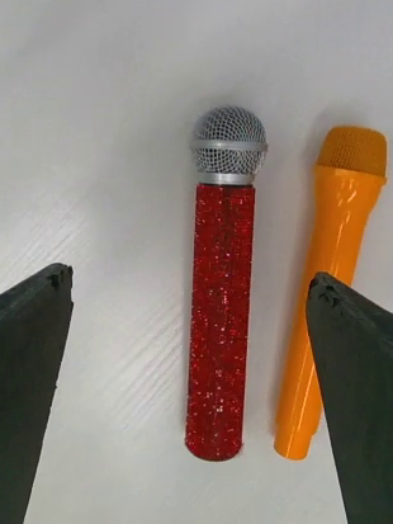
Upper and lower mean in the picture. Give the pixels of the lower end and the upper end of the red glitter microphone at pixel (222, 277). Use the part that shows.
(214, 460) and (229, 107)
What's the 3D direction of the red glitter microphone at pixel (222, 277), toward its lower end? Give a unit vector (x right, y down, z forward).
[-0.03, 0.97, 0.22]
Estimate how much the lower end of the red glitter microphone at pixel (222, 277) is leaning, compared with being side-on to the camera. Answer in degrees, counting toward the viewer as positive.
-16
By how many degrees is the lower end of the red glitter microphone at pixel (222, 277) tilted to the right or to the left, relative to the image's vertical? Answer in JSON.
{"direction": "left", "degrees": 2}
